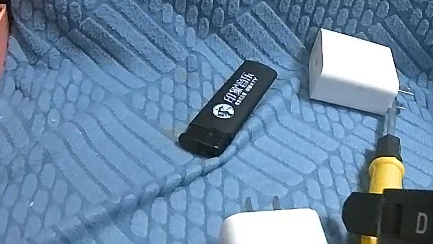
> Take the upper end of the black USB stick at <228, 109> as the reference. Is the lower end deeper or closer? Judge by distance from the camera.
closer
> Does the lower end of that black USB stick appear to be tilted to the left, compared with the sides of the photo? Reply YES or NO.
YES
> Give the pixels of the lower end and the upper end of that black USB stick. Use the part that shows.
<193, 156> and <264, 62>
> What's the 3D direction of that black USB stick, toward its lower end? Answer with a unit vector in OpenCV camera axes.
[-0.44, 0.59, -0.68]
